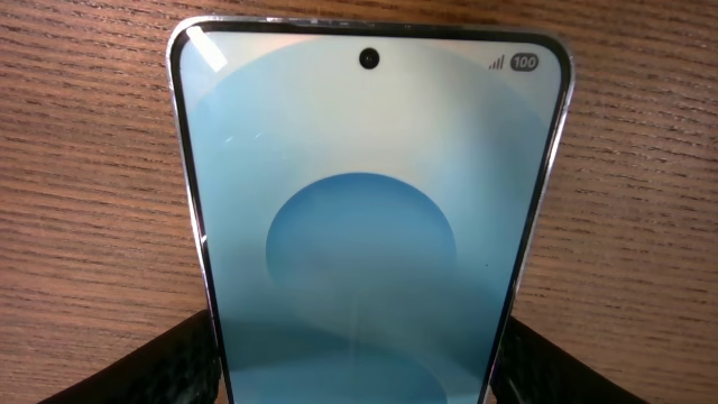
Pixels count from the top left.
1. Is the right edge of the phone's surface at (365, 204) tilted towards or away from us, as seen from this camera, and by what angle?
Away by 3 degrees.
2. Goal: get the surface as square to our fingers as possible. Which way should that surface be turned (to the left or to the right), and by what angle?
Turn it left by 2 degrees.
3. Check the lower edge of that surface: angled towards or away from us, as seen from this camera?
Away.
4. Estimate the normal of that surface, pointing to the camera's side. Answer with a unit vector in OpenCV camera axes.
x=0.03, y=0.38, z=-0.92
